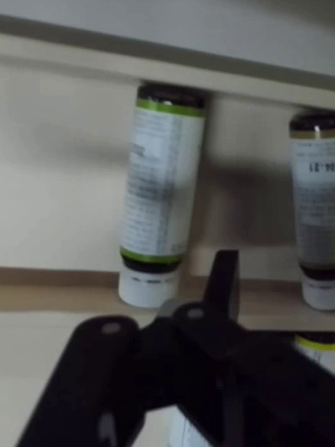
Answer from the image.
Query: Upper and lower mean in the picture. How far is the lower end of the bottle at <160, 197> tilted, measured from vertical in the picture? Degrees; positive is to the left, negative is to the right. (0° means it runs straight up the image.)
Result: 8
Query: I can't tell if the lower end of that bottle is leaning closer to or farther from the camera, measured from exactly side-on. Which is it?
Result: Farther
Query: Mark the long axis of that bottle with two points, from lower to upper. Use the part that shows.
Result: <144, 307> and <176, 87>
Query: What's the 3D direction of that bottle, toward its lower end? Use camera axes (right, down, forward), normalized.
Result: x=-0.14, y=0.95, z=0.28
